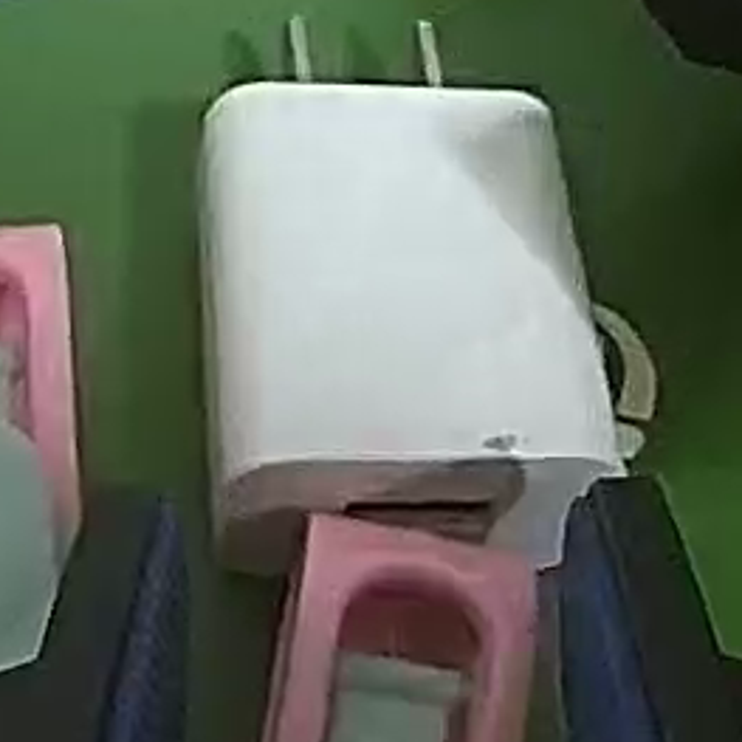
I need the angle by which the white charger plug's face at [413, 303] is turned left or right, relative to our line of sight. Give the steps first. Normal (right, down, forward): [0.16, -0.52, -0.84]
Result: 13° right
